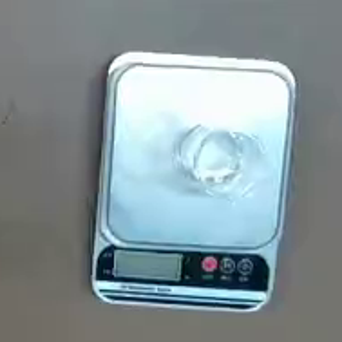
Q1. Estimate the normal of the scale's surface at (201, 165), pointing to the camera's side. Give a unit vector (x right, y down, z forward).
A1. (0.18, 0.16, -0.97)

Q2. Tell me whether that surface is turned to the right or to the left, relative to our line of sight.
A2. right

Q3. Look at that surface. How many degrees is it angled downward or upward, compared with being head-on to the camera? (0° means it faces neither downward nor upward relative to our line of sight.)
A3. down by 9 deg

